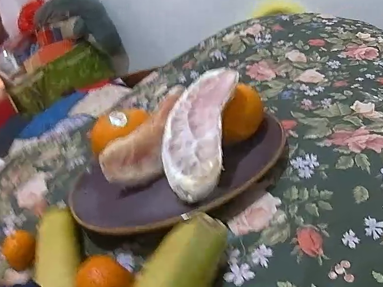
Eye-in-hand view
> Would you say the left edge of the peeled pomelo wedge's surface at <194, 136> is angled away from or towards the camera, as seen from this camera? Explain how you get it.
Normal (right, down, forward): x=-0.41, y=-0.47, z=-0.78
Result: away from the camera
